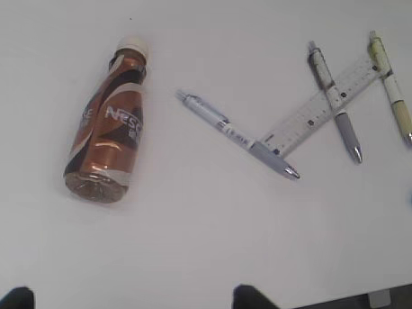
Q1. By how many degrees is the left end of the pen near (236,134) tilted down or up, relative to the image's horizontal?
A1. Up by 36 deg.

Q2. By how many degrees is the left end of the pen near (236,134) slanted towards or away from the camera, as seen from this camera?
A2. Away from the camera by 2 deg.

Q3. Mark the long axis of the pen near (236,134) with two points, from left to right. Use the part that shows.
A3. (177,91) and (297,179)

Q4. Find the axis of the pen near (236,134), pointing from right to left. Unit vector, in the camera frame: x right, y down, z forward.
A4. [-0.80, -0.60, 0.06]

